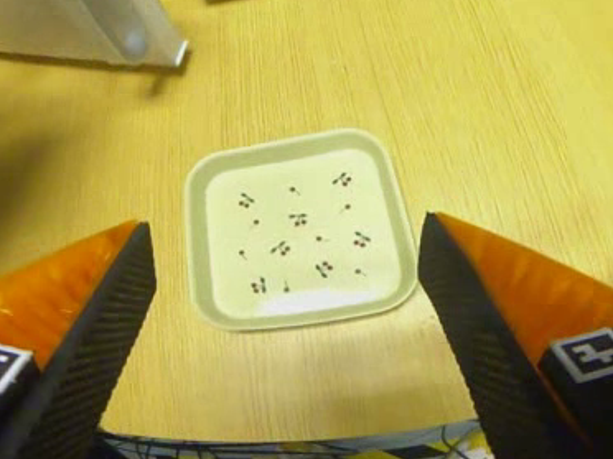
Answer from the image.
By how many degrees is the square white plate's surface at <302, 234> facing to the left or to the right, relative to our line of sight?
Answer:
to the left by 12°
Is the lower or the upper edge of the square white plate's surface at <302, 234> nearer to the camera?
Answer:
the lower edge
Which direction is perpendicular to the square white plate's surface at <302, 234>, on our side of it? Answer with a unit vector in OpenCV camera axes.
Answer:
x=-0.20, y=-0.22, z=-0.95
